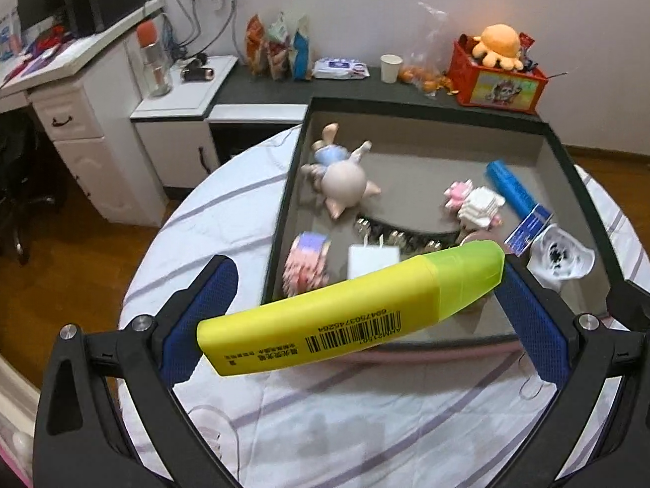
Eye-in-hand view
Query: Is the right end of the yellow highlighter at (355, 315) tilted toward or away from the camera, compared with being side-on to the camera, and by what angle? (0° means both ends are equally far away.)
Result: away from the camera by 7°
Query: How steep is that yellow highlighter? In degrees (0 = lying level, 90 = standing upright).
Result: 3°
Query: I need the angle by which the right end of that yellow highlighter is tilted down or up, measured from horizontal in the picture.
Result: up by 18°
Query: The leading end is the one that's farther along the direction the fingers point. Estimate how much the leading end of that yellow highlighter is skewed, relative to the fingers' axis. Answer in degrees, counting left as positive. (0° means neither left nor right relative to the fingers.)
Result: -73
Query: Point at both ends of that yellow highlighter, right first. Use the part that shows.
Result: (503, 255) and (200, 351)
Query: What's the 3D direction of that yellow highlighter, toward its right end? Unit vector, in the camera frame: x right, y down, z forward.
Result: x=0.96, y=-0.27, z=0.07
